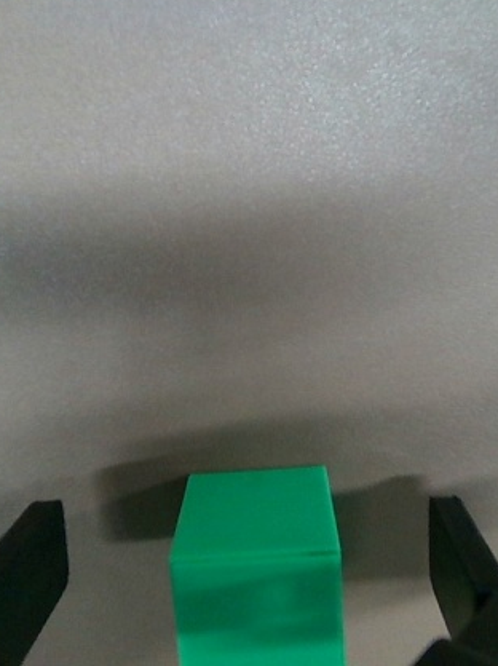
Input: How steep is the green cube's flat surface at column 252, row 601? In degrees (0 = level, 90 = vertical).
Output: 2°
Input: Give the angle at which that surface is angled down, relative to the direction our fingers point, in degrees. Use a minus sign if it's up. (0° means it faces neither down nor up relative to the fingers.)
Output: 3
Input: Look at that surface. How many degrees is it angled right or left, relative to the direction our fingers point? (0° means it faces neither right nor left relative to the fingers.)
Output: 0°
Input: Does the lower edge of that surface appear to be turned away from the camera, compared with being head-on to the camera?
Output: yes
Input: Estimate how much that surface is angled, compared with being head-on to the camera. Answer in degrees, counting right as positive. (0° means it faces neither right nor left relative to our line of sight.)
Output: -3
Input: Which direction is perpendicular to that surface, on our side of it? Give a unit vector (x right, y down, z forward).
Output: (-0.05, 0.24, -0.97)
